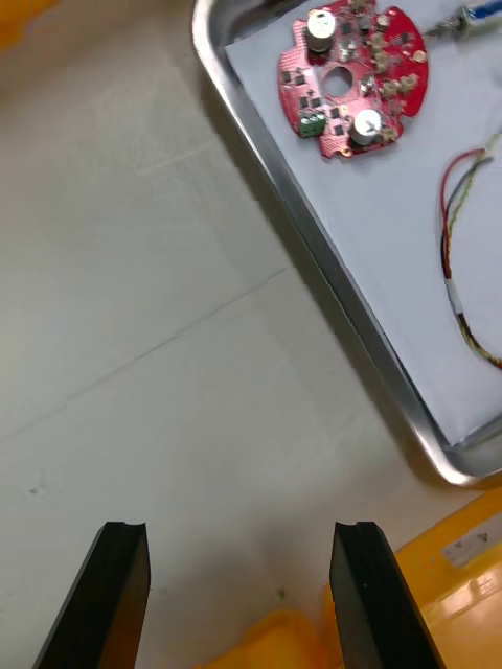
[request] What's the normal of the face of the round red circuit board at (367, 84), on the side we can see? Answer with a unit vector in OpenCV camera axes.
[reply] x=0.05, y=0.11, z=-0.99
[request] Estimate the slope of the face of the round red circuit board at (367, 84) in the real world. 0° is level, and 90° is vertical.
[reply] 4 degrees
